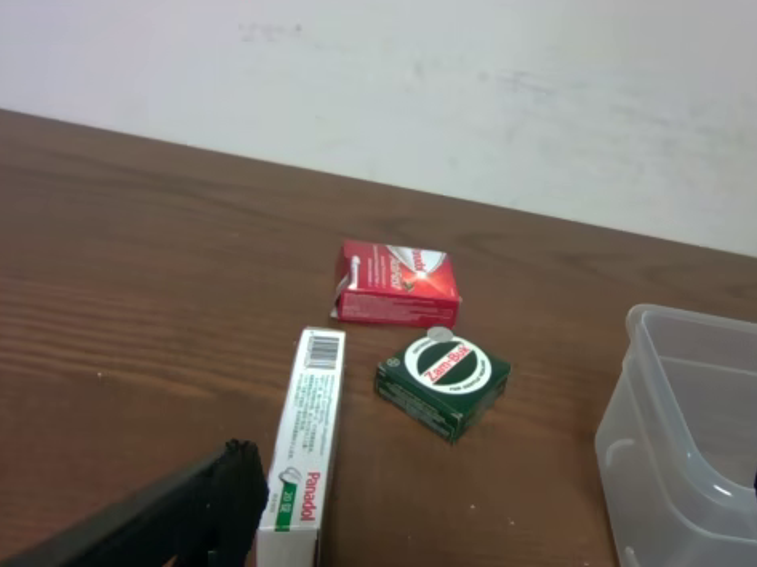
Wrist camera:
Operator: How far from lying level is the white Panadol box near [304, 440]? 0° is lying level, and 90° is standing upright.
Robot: 1°
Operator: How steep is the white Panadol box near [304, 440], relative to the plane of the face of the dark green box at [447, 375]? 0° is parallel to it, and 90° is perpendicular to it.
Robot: 4°
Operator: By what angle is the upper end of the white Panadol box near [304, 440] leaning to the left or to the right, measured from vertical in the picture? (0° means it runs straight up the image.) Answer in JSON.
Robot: {"direction": "right", "degrees": 9}
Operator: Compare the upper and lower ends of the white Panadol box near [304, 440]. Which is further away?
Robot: upper
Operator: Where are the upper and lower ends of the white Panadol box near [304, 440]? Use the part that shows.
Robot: [322, 328] and [284, 566]
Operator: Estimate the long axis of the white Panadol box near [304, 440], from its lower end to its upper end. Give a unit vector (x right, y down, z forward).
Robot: (0.01, -0.55, 0.84)
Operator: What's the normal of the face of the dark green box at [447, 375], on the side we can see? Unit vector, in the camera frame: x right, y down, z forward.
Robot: (0.09, -0.79, -0.60)
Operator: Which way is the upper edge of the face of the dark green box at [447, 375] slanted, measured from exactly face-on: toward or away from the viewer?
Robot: away
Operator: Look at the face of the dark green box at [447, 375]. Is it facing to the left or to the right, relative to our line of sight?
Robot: right
